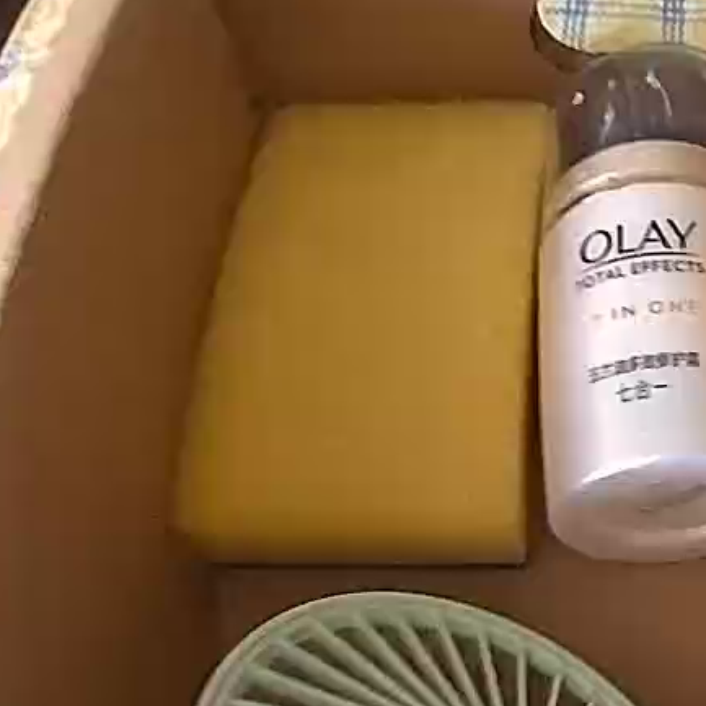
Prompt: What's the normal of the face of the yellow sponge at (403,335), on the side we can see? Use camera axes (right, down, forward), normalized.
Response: [-0.23, -0.50, -0.83]

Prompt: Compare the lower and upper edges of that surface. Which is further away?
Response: the upper edge

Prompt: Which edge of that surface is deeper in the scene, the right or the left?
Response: the left edge

